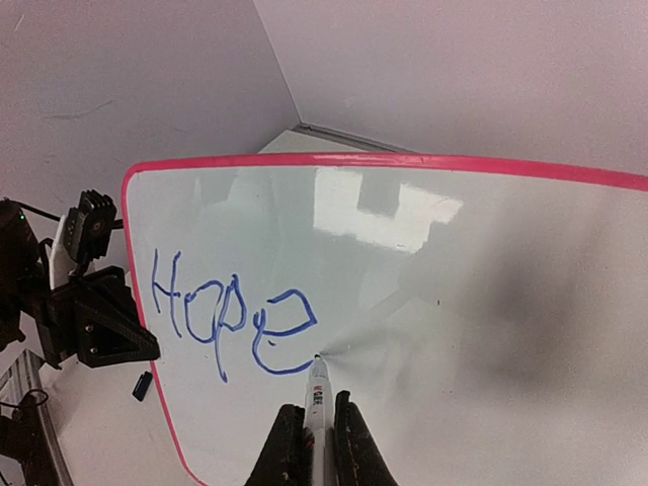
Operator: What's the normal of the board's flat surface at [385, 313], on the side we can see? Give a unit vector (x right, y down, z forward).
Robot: x=-0.43, y=0.22, z=-0.88
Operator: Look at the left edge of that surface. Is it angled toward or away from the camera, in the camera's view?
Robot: Away.
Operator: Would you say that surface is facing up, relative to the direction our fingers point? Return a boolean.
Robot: True
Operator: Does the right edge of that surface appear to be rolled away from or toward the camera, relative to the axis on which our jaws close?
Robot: Toward.
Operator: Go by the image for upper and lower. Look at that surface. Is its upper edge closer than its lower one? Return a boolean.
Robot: True
